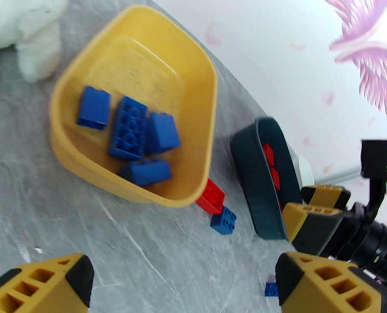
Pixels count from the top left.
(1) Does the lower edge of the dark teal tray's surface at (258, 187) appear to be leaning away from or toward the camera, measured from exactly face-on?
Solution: away
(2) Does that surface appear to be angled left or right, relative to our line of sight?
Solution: left
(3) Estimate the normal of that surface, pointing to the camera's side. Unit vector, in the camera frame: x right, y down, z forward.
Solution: x=-0.73, y=0.20, z=-0.66
